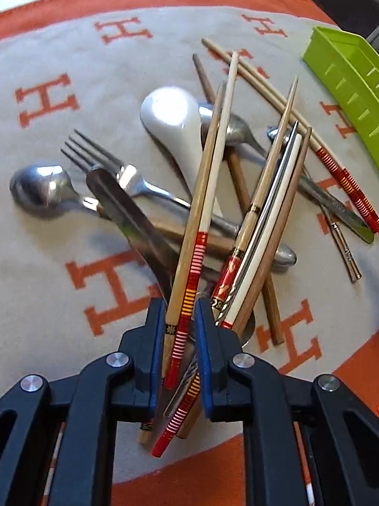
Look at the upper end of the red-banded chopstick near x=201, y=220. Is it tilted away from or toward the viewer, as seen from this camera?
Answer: away from the viewer
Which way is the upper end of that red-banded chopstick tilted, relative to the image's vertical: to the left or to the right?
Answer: to the right
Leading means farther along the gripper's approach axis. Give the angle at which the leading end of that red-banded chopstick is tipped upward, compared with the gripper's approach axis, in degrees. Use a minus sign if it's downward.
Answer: 63
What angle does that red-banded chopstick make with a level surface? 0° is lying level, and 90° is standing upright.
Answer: 4 degrees
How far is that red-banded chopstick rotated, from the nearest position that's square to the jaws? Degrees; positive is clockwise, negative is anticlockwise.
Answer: 14
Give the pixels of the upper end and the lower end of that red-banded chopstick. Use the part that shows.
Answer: x=232, y=52 and x=164, y=388
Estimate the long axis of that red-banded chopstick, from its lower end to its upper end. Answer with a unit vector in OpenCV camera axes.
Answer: x=0.21, y=-0.97, z=0.15
